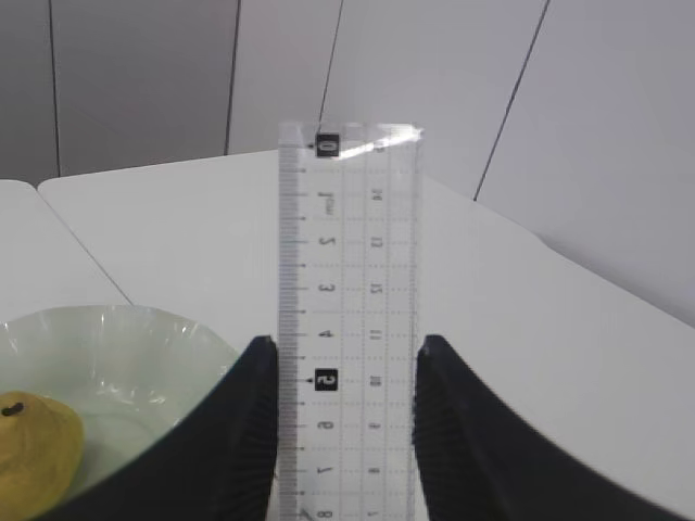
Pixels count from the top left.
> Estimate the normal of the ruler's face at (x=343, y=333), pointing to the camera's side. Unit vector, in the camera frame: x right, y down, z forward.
[0.09, 0.10, -0.99]
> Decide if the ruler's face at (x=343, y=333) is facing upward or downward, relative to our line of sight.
Down.
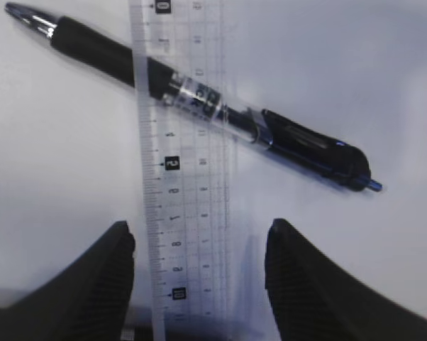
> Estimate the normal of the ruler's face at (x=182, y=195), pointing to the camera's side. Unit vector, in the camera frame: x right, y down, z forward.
[0.17, 0.23, -0.96]
